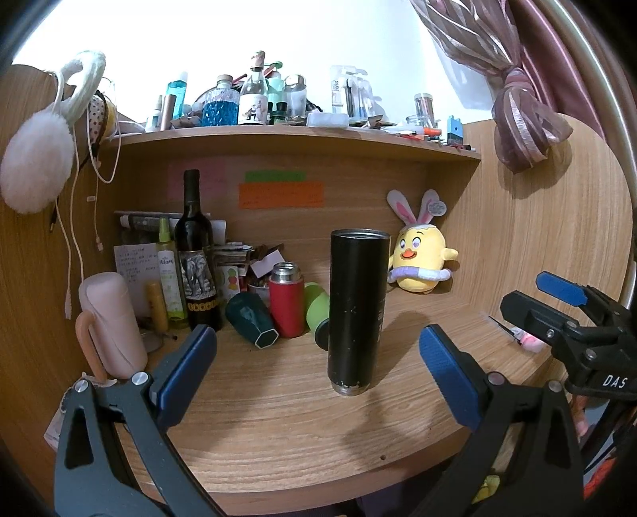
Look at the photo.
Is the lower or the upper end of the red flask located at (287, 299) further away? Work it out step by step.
Ends: lower (289, 337); upper (285, 262)
Axis, upper to lower (right, down, forward): [0.01, 0.97, 0.22]
Result: The lower end.

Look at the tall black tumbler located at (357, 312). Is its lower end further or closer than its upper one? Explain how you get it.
Ends: lower (348, 395); upper (361, 229)
Axis, upper to lower (right, down, forward): [-0.01, 0.97, 0.25]
Result: Further.

